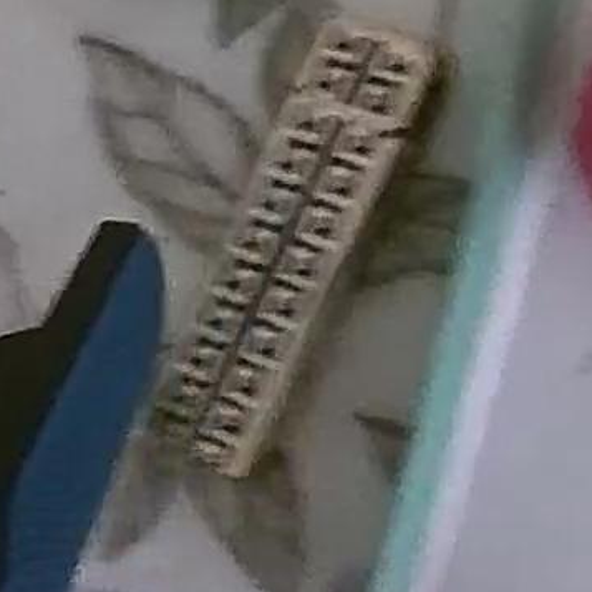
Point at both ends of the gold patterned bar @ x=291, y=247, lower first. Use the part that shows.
x=196, y=468 and x=386, y=25
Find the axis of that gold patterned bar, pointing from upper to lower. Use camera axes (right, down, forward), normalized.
[-0.39, 0.91, 0.13]
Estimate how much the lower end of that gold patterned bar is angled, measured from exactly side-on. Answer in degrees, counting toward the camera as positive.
-6
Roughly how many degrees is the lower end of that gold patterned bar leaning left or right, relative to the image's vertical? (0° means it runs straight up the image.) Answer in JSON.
{"direction": "left", "degrees": 23}
